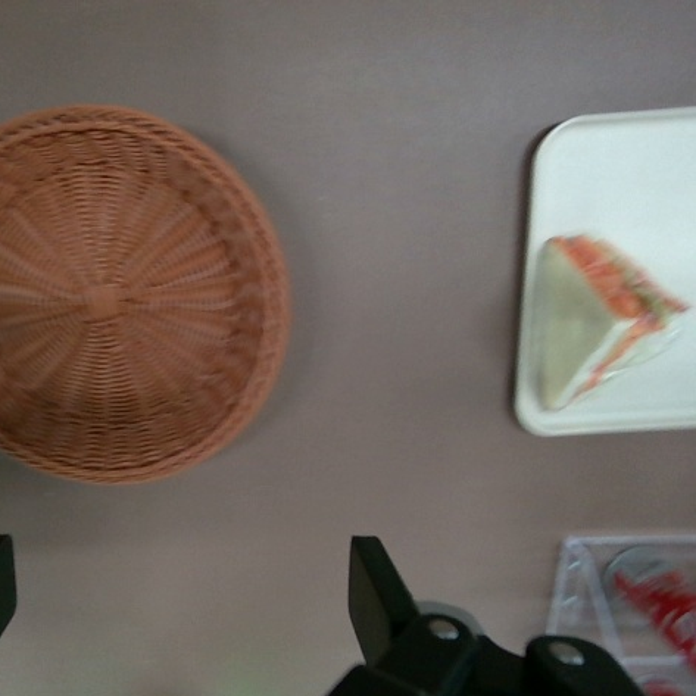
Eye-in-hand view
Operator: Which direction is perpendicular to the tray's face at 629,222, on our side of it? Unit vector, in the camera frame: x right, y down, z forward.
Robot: x=0.20, y=0.25, z=-0.95
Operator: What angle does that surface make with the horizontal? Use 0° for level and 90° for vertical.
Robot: 1°.
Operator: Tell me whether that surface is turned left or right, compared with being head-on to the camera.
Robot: Right.
